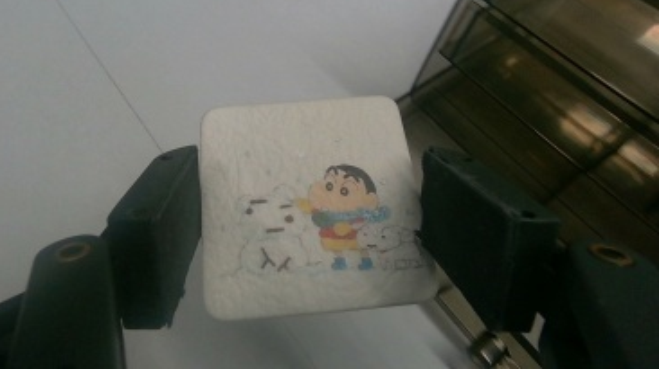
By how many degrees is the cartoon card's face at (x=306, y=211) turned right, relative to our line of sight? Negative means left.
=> 4
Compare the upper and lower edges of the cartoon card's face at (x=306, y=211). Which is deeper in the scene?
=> the upper edge
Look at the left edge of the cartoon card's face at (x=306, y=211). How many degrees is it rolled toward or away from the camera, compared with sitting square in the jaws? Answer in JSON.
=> {"direction": "away", "degrees": 1}
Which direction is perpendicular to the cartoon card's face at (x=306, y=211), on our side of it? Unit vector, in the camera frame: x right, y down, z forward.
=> [0.12, -0.31, -0.94]
